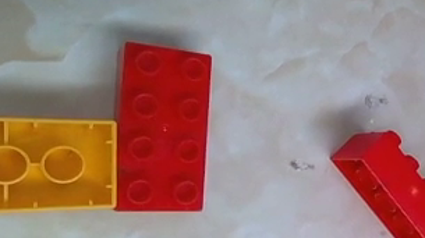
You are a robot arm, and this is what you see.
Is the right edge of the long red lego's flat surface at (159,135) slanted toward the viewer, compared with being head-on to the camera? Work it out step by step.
Normal (right, down, forward): (0.30, -0.08, -0.95)
Result: nope
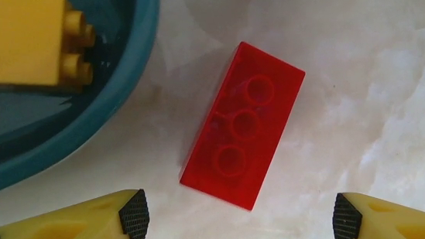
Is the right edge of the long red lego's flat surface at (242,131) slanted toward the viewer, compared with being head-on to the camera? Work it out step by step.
Normal (right, down, forward): (0.08, -0.01, -1.00)
Result: nope
